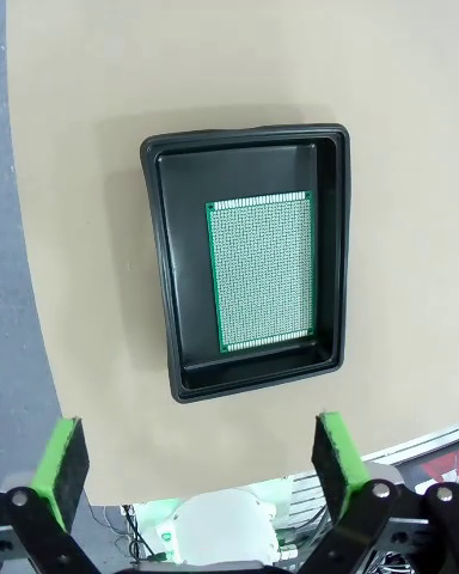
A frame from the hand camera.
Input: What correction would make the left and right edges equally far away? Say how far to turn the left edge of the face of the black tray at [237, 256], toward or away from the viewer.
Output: Turn it 17 degrees away from the viewer.
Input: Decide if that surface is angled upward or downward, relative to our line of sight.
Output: Downward.
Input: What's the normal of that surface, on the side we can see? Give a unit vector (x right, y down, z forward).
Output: (0.26, 0.36, -0.90)
